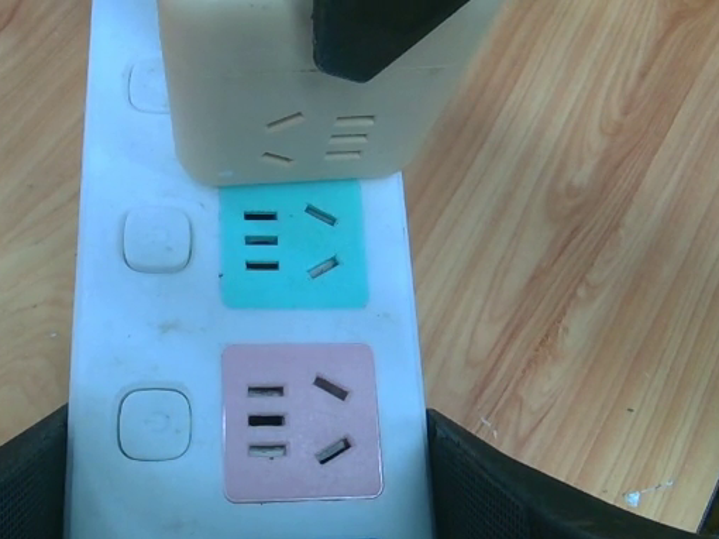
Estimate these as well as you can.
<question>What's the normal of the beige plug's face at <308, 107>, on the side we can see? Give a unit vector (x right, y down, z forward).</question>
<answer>[0.09, 0.93, -0.36]</answer>
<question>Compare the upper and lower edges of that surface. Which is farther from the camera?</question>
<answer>lower</answer>
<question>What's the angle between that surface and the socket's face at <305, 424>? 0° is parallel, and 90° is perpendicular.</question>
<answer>89°</answer>
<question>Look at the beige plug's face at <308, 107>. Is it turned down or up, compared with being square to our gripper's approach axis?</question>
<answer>down</answer>
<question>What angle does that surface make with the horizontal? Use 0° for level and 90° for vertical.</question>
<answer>90°</answer>
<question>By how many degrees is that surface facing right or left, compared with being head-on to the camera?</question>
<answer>7° right</answer>
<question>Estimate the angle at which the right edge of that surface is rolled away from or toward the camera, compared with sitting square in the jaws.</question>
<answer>4° away</answer>
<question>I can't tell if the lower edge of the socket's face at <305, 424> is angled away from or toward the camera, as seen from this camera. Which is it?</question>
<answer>toward</answer>
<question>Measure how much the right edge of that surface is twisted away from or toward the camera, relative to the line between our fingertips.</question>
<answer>5° away</answer>
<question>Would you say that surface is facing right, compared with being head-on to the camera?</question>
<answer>yep</answer>
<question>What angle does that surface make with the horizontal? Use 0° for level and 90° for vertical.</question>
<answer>1°</answer>
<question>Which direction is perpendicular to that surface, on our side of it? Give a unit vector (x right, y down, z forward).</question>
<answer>[0.23, -0.38, -0.90]</answer>
